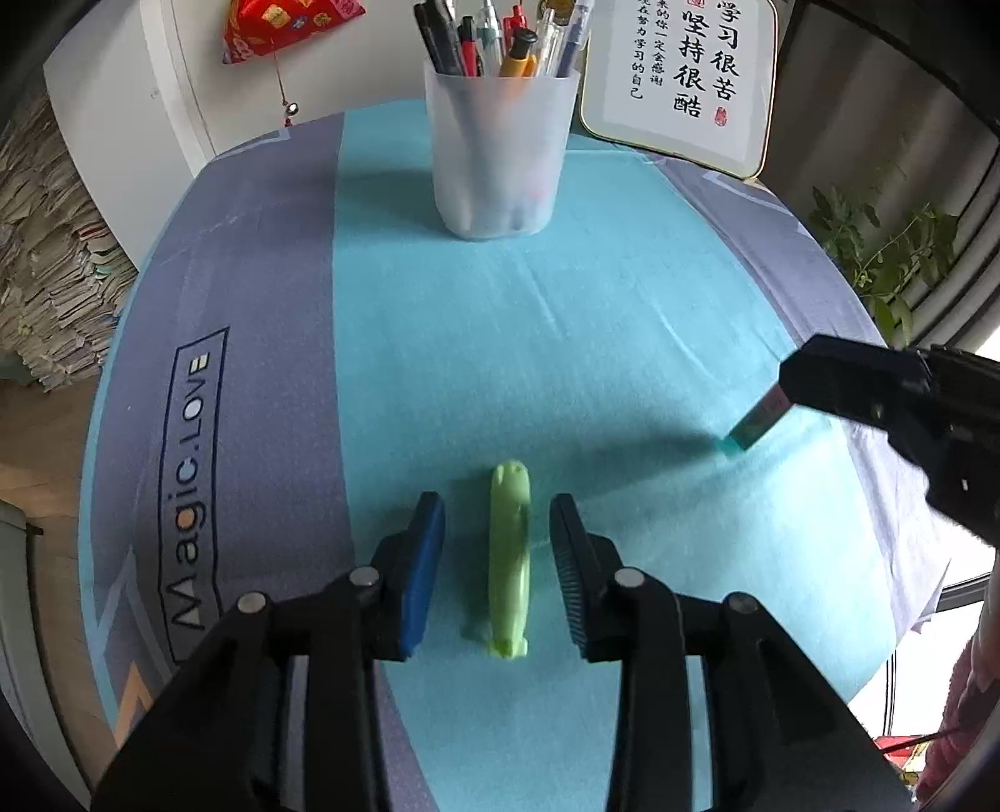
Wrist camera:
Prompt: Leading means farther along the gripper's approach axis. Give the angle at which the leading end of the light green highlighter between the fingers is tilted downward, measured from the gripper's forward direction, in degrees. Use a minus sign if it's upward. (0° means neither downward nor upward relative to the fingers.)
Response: -48

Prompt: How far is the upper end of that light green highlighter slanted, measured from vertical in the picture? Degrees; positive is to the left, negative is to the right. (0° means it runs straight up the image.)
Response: -1

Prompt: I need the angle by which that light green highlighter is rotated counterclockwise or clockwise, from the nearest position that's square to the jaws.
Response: CW by 2°

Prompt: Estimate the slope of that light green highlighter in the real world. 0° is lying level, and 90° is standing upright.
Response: 0°

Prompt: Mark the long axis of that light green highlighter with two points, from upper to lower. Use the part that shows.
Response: [510, 460] and [507, 659]

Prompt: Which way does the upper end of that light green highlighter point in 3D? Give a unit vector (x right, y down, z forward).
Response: (0.02, -0.89, 0.45)

